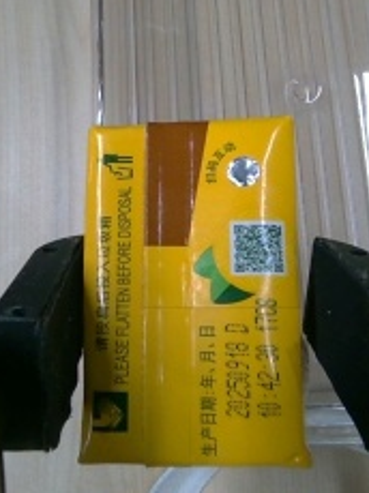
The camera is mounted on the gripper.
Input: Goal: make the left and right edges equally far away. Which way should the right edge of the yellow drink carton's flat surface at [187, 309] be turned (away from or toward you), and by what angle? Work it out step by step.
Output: Normal (right, down, forward): (-0.04, -0.14, -0.99)
Result: Turn it away from me by 2°.
